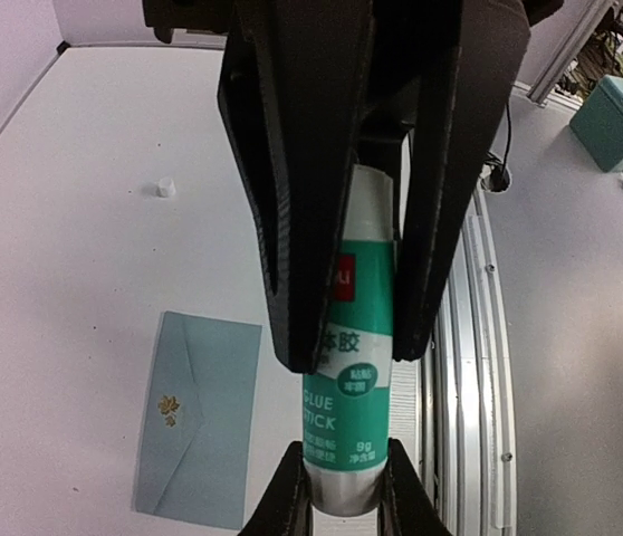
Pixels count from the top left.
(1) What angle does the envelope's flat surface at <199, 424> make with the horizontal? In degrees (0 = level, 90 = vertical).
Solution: 1 deg.
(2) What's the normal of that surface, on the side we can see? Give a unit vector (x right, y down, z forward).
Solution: (0.12, -0.44, -0.89)
